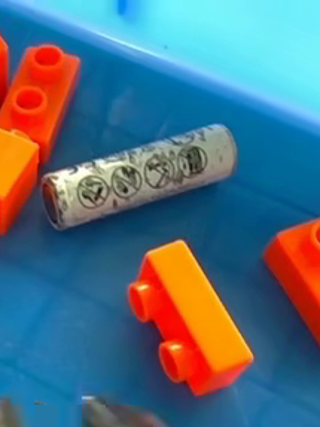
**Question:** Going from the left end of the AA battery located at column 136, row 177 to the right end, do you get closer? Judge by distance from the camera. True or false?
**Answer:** False

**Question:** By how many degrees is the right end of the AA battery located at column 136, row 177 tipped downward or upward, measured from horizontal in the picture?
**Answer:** 17° up

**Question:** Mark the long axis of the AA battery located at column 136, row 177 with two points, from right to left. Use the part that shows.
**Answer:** column 236, row 147 and column 45, row 205

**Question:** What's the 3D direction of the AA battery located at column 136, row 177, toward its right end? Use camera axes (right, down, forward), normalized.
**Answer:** [0.87, -0.25, 0.43]

